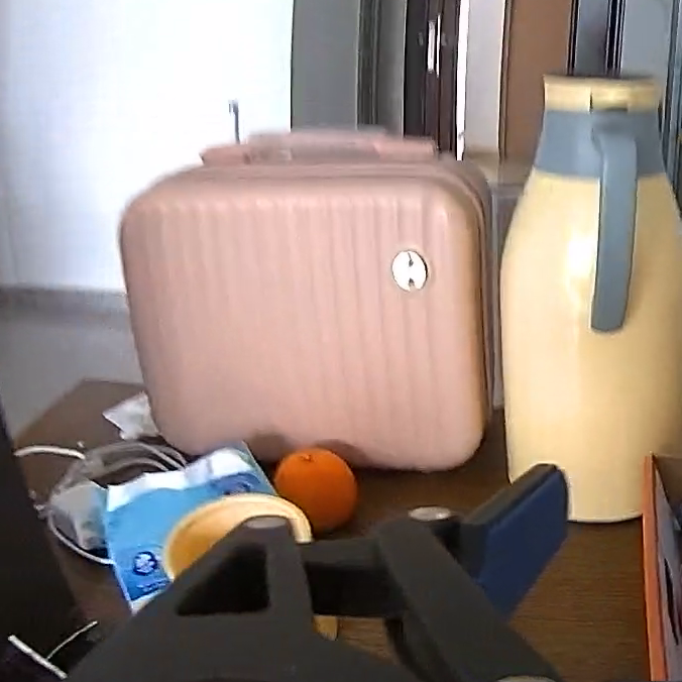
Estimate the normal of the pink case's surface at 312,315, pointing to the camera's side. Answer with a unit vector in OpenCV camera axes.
[-0.25, 0.40, -0.88]
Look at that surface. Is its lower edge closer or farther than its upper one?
Farther.
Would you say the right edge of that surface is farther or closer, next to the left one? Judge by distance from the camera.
Closer.
